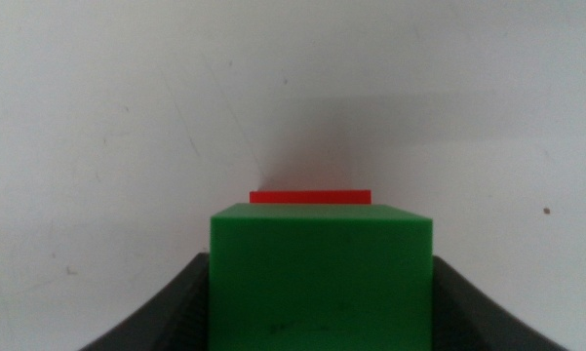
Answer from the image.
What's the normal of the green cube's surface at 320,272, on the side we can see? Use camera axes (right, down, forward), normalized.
(0.06, -0.02, -1.00)
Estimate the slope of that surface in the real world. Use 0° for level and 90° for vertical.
3°
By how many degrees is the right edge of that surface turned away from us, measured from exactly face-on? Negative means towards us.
7
